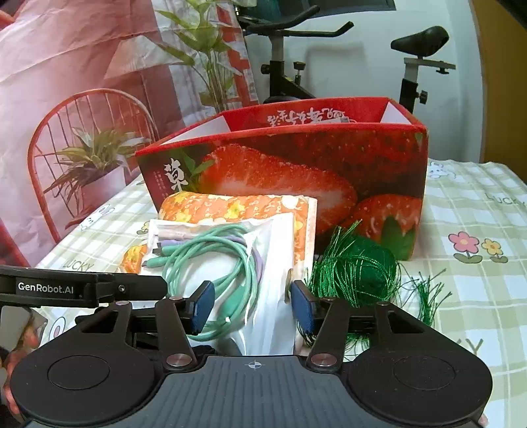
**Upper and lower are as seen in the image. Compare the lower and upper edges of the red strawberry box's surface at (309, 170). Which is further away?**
lower

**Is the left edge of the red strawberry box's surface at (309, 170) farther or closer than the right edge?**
farther

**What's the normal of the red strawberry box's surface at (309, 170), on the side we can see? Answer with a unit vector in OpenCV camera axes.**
[-0.35, 0.53, -0.77]

